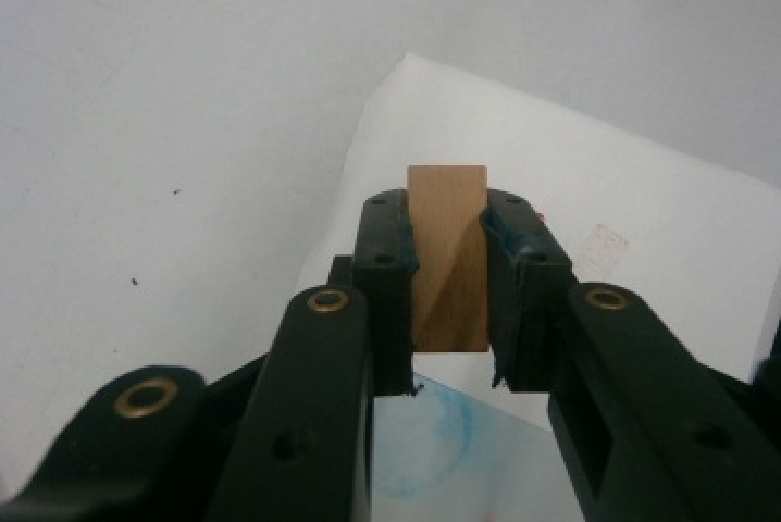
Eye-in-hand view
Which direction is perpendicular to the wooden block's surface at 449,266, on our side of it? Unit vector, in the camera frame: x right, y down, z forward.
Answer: x=-0.03, y=0.06, z=-1.00
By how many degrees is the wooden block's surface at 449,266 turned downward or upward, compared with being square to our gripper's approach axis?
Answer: 14° up
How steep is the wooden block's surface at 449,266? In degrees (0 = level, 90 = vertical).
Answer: 16°
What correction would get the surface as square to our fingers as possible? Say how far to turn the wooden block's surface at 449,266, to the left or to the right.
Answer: Turn it 2° left
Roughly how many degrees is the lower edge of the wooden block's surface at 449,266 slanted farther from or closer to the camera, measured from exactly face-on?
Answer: 4° farther
